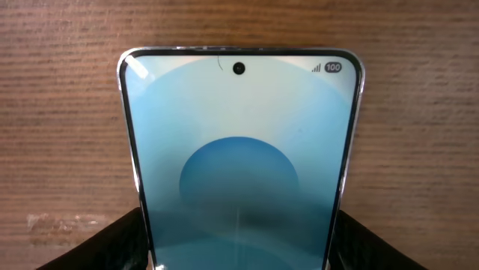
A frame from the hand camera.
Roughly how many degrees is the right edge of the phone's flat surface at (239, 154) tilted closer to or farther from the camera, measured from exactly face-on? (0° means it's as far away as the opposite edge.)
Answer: 0°
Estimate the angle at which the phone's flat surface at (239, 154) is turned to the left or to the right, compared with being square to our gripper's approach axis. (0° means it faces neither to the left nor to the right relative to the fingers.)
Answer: 1° to the right
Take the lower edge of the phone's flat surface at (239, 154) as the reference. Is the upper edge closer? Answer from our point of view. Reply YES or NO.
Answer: YES
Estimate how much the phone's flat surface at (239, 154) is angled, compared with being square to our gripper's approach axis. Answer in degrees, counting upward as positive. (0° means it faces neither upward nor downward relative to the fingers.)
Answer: 6
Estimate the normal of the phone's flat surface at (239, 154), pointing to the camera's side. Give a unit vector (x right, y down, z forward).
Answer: [0.01, 0.33, -0.94]
